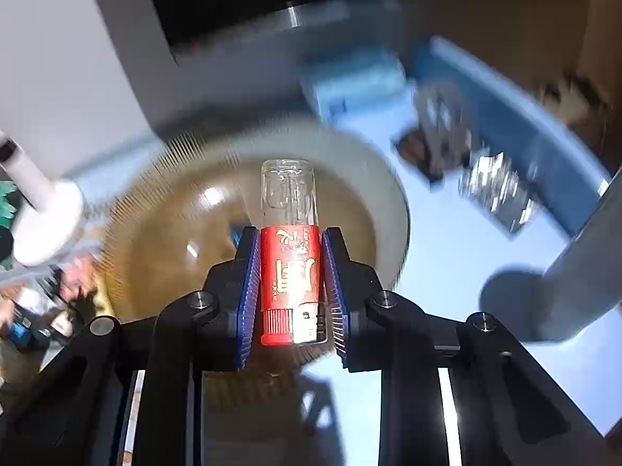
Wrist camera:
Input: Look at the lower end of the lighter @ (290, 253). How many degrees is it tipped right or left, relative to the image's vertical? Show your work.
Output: Ends: lower (291, 346); upper (289, 159)
Result: Right by 1 degree
